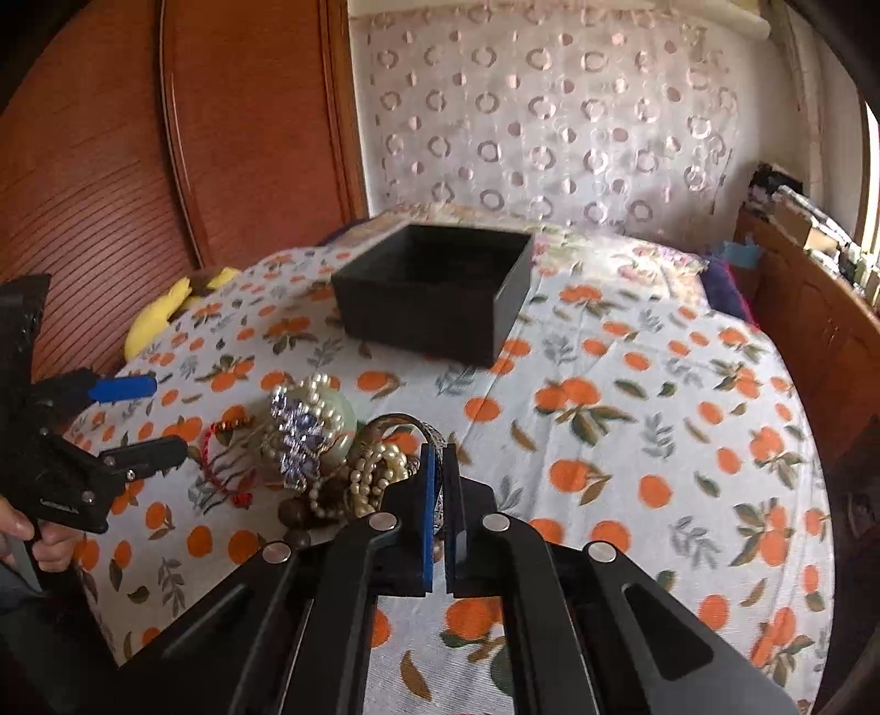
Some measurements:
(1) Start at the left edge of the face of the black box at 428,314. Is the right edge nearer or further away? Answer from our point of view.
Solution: Nearer
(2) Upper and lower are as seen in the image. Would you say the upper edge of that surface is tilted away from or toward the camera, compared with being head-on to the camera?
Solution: Toward the camera
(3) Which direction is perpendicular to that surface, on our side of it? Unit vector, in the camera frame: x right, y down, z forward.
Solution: [-0.40, 0.61, -0.68]
